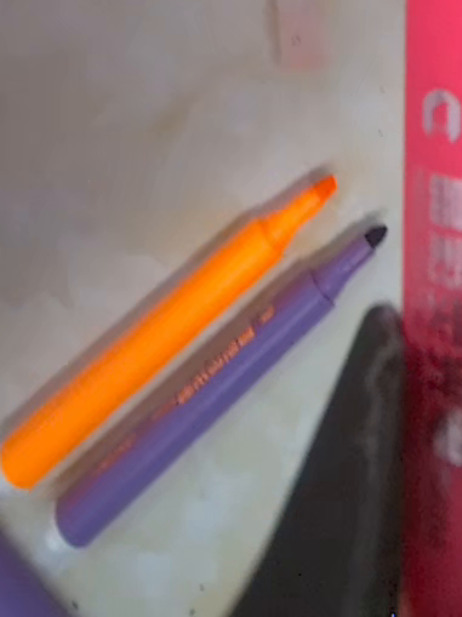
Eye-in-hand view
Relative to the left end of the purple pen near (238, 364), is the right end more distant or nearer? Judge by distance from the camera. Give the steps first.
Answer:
Ends: right (382, 225); left (58, 537)
Axis, left to right (right, down, forward): [0.76, -0.61, -0.22]
Result: Nearer.
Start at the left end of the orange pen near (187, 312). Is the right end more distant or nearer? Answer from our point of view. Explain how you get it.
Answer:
Ends: right (334, 179); left (3, 477)
Axis, left to right (right, down, forward): [0.77, -0.60, -0.23]
Result: Nearer.
